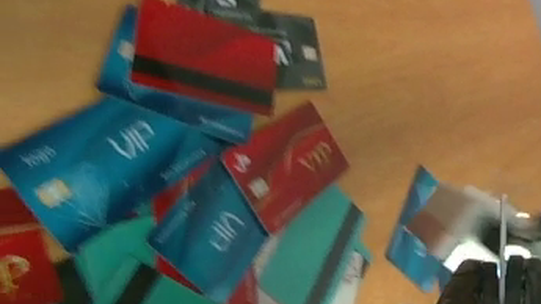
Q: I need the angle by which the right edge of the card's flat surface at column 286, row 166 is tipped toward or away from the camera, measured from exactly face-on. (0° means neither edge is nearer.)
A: Away from the camera by 41°
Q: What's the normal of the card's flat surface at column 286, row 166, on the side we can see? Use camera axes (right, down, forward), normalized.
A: x=0.63, y=-0.24, z=-0.74
